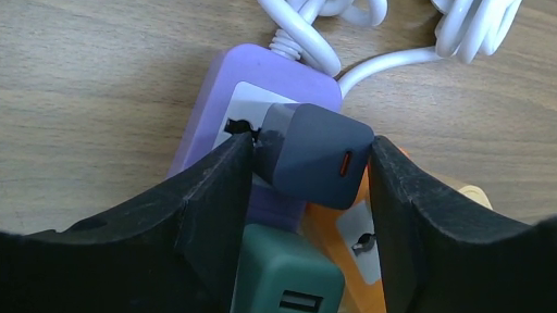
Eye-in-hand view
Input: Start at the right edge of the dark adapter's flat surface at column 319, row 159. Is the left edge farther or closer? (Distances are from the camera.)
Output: Closer.
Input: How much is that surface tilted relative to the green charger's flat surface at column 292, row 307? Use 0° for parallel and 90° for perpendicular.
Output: 2 degrees.
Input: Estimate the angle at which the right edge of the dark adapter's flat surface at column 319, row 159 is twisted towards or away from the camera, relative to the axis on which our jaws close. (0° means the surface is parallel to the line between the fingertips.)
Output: 22 degrees away.
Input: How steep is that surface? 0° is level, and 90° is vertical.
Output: 1 degree.
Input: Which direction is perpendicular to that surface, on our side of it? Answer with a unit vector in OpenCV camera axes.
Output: [0.26, 0.17, -0.95]
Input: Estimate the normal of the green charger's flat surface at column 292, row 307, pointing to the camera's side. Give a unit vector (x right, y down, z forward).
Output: [0.27, 0.13, -0.95]
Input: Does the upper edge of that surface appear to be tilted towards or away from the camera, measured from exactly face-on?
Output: Towards.
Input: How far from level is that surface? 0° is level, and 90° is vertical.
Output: 1 degree.
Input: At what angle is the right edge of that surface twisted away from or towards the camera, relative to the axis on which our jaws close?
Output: 22 degrees away.
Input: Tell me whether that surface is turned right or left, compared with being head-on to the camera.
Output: Right.
